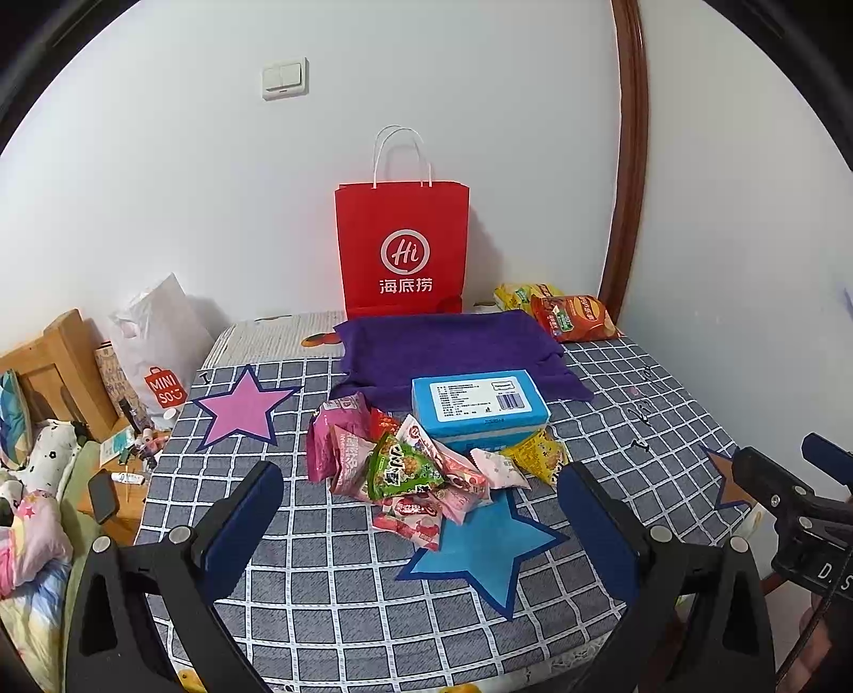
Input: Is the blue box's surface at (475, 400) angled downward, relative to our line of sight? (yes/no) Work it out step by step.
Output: Normal (right, down, forward): (0.02, -0.81, -0.58)
Result: no
